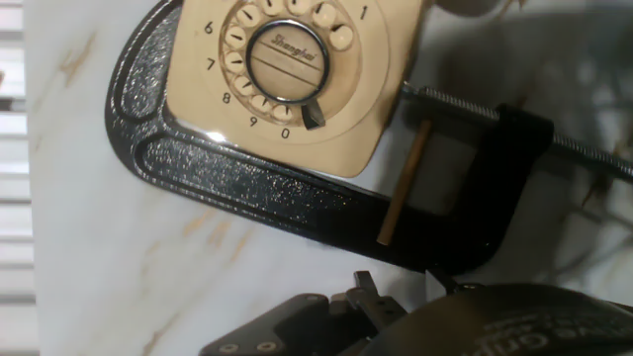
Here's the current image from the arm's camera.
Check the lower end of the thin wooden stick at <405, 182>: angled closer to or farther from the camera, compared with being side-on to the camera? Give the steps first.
Ends: lower <382, 243>; upper <428, 119>
Axis, upper to lower (right, down, forward): x=-0.36, y=0.93, z=-0.08
Result: Closer
